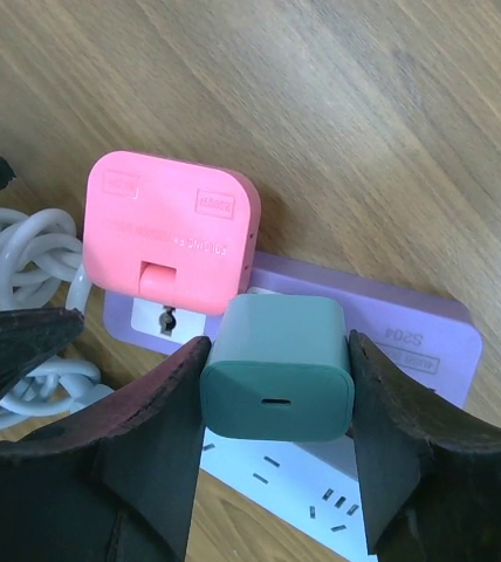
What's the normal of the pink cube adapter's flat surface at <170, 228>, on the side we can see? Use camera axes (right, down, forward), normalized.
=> [-0.28, 0.21, -0.94]
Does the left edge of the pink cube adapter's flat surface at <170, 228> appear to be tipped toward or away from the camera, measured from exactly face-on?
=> away
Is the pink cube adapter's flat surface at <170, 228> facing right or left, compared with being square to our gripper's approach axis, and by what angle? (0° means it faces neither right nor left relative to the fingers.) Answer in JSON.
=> {"direction": "left", "degrees": 13}
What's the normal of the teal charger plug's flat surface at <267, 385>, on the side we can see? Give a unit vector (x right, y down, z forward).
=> [-0.11, 0.34, -0.93]
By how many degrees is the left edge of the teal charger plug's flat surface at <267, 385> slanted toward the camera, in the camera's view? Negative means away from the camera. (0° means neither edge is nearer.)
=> -5
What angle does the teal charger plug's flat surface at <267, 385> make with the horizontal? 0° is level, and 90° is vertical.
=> 13°
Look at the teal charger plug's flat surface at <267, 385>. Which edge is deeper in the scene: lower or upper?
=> lower
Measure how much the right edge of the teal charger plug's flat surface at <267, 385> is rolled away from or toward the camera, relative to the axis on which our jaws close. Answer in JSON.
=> {"direction": "toward", "degrees": 1}
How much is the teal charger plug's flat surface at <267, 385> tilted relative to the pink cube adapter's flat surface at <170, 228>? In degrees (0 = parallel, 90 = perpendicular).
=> 12°
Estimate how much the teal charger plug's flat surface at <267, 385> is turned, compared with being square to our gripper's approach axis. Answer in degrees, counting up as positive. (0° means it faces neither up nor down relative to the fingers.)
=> 30
